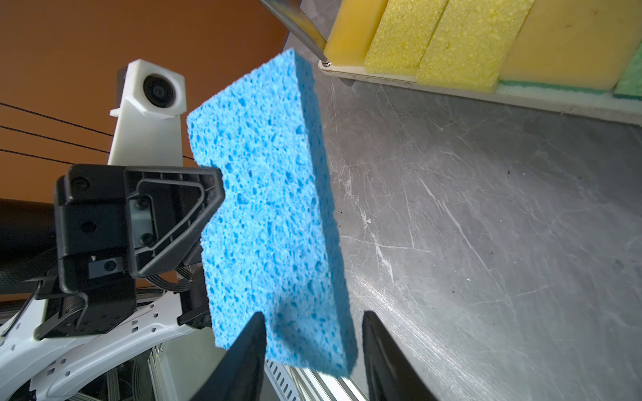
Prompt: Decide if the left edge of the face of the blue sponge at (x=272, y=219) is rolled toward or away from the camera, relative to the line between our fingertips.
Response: Away

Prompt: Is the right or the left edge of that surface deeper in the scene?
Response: Left

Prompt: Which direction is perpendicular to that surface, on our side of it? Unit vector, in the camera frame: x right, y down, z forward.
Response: x=-0.47, y=0.09, z=-0.88

